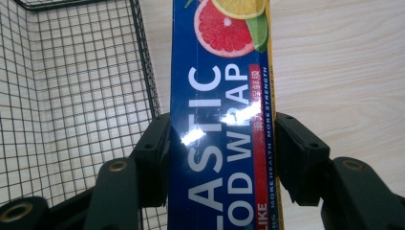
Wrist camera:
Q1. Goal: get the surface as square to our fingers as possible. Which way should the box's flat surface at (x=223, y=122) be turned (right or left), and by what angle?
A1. turn it 1° right

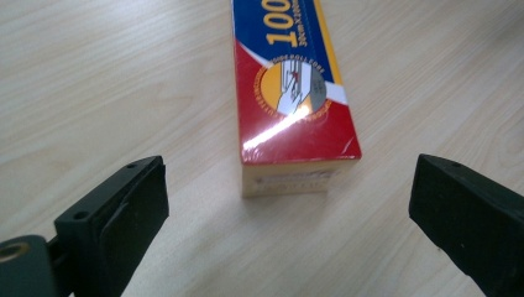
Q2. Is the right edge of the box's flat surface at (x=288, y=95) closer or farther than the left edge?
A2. farther

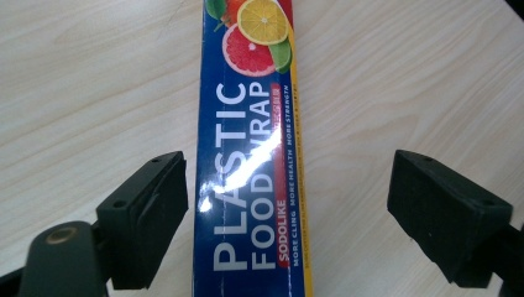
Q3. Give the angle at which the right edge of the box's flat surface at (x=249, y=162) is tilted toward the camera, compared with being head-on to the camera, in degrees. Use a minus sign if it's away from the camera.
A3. -4

